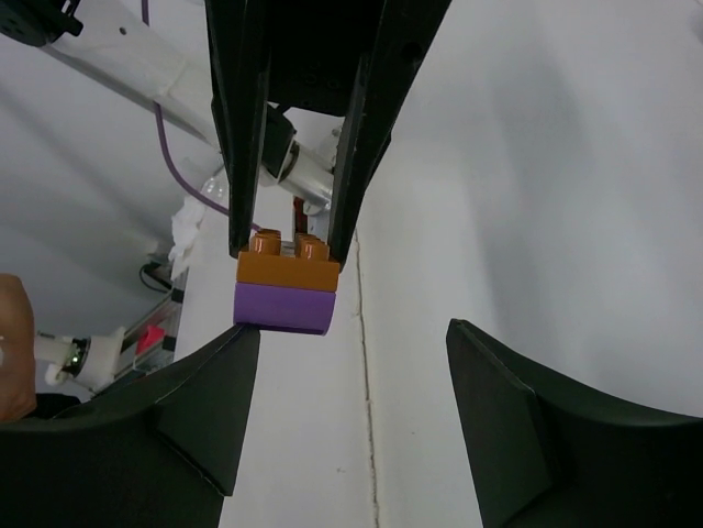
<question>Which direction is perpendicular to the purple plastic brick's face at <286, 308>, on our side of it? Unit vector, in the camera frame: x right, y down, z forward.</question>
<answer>[0.09, 0.34, -0.94]</answer>
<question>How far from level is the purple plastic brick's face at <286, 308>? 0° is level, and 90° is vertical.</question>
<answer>67 degrees</answer>
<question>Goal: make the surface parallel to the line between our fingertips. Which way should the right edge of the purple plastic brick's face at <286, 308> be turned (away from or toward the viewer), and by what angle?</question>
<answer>Turn it 6 degrees toward the viewer</answer>
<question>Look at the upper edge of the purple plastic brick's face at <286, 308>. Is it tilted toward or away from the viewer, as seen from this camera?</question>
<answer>Toward</answer>
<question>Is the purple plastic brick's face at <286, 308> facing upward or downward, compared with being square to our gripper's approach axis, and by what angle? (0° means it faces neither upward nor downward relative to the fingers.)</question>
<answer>28 degrees up</answer>
